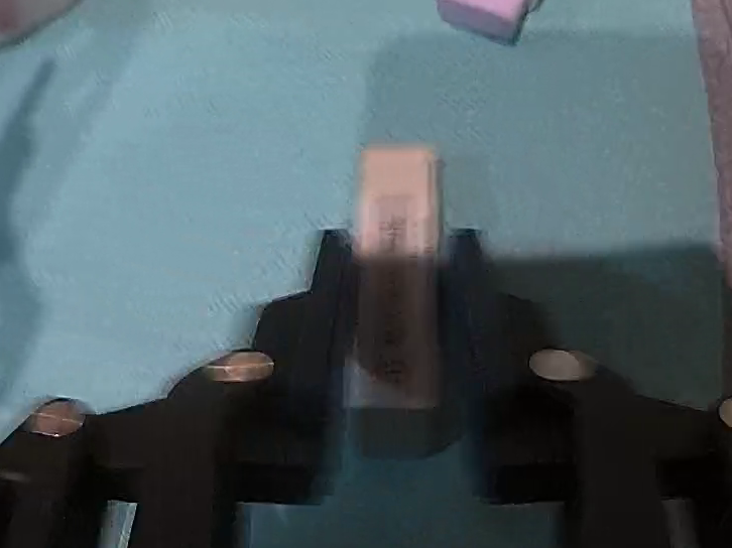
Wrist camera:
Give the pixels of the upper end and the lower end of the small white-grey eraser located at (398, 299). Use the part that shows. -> (398, 145) and (398, 453)
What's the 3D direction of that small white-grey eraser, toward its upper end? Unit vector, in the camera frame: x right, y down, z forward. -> [0.02, -0.99, 0.16]
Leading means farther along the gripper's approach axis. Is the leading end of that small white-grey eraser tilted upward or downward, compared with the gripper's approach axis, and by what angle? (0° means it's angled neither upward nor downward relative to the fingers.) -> 49 degrees up
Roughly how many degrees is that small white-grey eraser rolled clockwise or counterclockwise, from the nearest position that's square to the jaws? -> 0 degrees
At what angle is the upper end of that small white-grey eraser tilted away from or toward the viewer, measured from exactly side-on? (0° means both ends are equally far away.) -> 7 degrees away
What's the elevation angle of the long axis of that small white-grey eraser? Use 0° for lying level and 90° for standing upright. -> 2 degrees
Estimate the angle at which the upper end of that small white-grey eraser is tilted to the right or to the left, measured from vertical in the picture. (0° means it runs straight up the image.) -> 0 degrees
